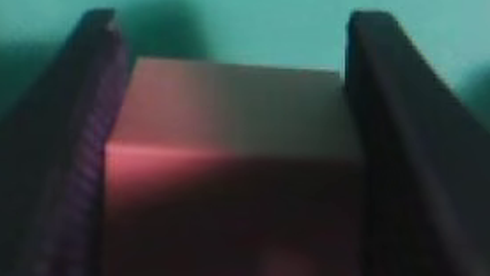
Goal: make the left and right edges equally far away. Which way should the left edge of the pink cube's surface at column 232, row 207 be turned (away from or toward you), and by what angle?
0°.
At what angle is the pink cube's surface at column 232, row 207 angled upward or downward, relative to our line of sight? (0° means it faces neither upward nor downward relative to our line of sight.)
Downward by 28°.
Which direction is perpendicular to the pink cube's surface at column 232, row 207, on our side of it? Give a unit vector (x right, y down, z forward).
[0.01, 0.40, -0.91]
